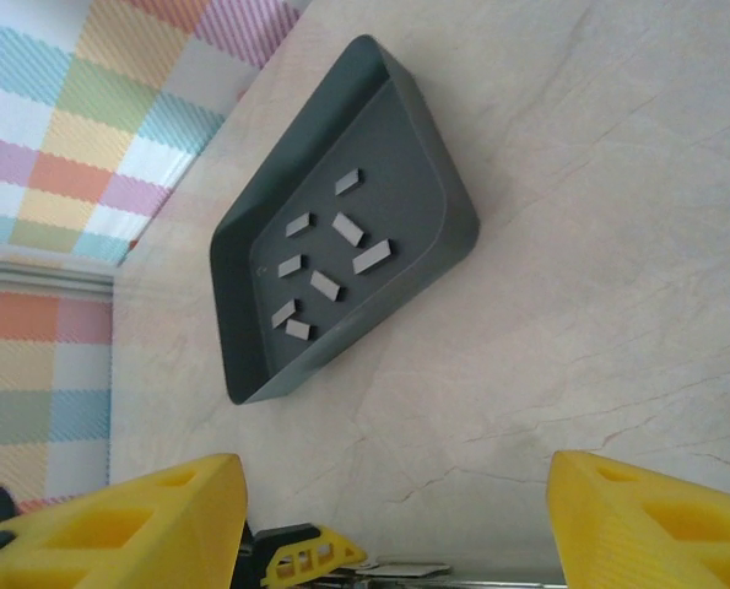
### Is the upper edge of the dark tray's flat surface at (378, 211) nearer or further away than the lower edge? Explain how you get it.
Normal (right, down, forward): x=-0.75, y=-0.13, z=-0.65
Result: Further away.

